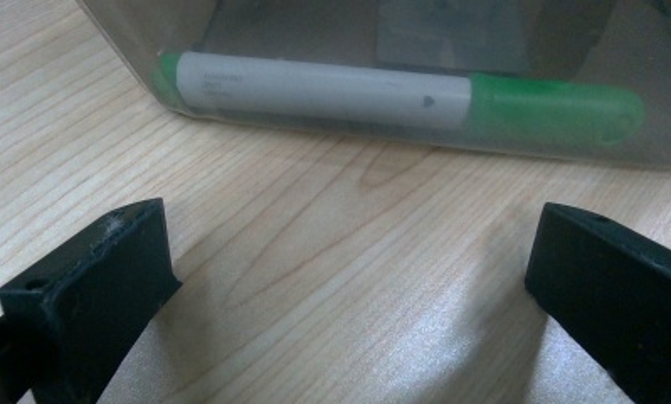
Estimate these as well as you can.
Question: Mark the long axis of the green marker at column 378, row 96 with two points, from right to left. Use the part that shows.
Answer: column 642, row 122 and column 155, row 76

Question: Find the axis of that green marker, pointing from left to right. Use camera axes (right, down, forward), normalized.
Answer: [0.99, 0.11, -0.01]

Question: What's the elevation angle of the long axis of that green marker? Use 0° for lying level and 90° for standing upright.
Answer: 2 degrees.

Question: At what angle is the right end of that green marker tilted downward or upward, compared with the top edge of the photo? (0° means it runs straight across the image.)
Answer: 5 degrees down.

